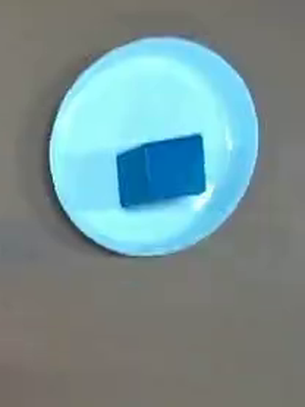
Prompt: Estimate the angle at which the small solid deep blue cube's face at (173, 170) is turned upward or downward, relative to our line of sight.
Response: upward by 7 degrees

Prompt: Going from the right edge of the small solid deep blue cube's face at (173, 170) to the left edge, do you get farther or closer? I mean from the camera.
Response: closer

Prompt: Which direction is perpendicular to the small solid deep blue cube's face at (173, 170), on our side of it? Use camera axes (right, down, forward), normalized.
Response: (0.41, -0.07, -0.91)

